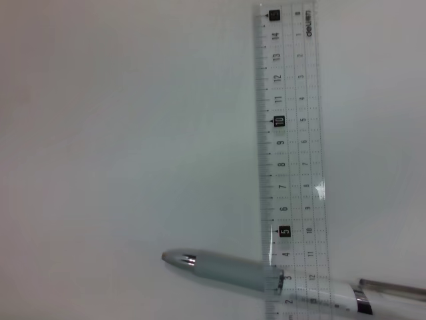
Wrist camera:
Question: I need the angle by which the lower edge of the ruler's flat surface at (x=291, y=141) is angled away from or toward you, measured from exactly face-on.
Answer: Toward by 4 degrees.

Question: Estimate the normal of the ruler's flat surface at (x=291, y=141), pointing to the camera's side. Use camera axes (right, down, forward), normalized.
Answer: [-0.08, -0.02, -1.00]

